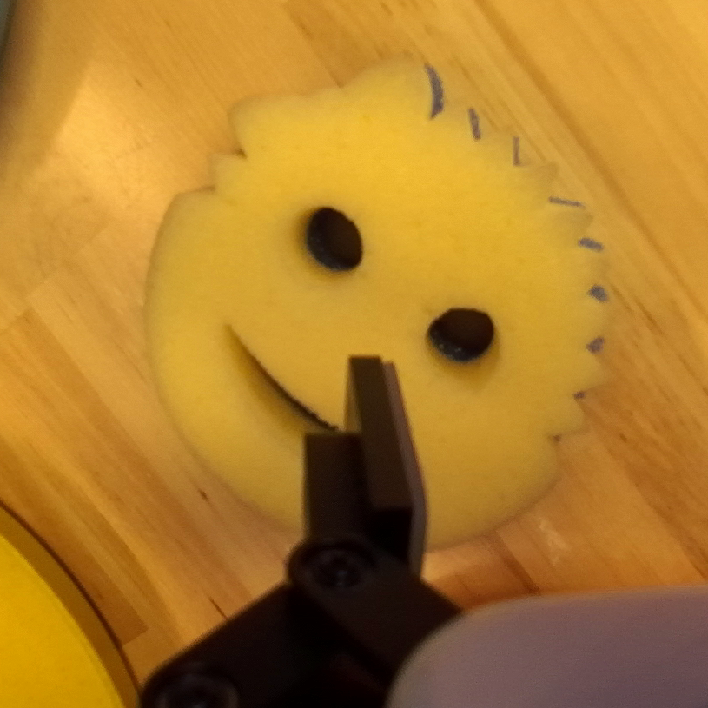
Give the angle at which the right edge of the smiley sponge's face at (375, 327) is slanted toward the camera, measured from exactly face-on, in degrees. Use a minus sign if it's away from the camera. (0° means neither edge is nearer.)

12

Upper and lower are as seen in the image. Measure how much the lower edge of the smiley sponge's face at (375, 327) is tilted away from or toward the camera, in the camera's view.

away from the camera by 15 degrees

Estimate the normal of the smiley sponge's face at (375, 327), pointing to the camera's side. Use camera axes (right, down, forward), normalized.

x=-0.23, y=0.27, z=-0.93

